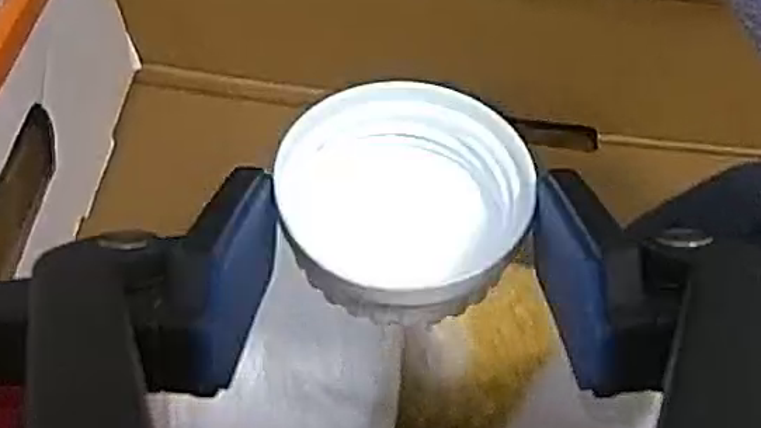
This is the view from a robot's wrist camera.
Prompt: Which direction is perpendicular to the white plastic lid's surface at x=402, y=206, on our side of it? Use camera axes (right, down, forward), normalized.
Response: (0.03, -0.47, -0.88)

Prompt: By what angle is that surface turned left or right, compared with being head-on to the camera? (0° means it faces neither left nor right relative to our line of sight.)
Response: 3° right.

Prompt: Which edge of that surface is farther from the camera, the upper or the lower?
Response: Upper.

